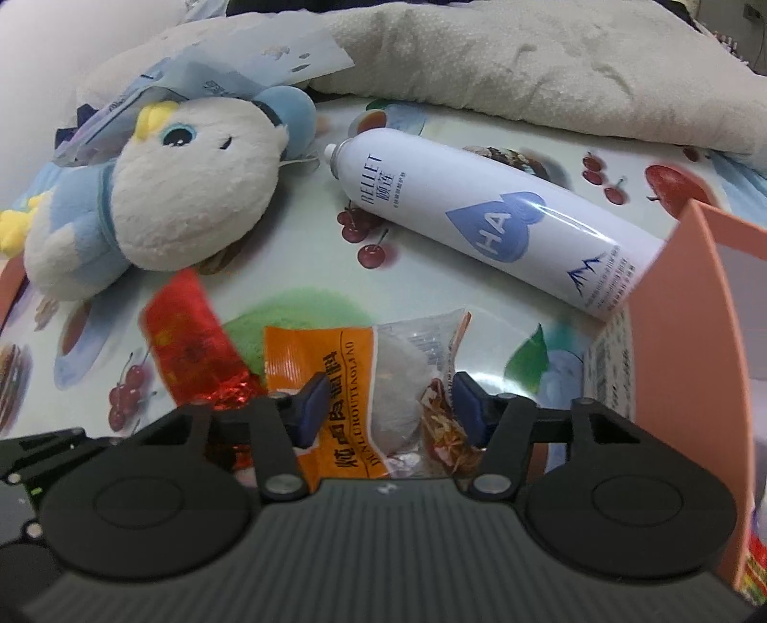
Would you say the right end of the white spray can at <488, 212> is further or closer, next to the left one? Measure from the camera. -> closer
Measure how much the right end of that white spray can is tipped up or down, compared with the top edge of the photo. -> down by 24 degrees
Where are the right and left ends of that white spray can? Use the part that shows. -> <642, 291> and <325, 150>
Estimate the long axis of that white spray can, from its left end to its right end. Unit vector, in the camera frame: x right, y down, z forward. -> [0.82, 0.46, -0.33]
